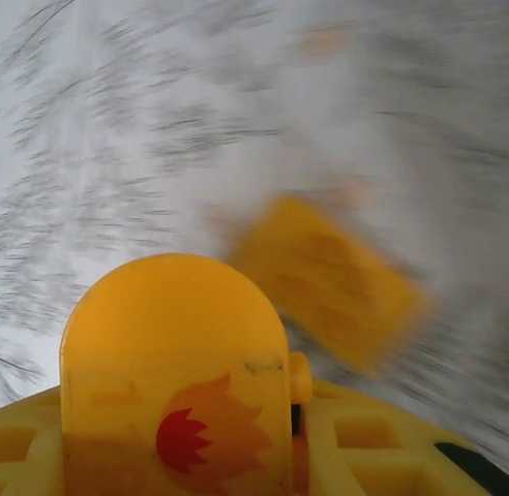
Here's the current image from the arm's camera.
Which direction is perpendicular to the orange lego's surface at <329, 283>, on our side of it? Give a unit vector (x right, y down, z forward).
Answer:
[0.01, -0.06, -1.00]
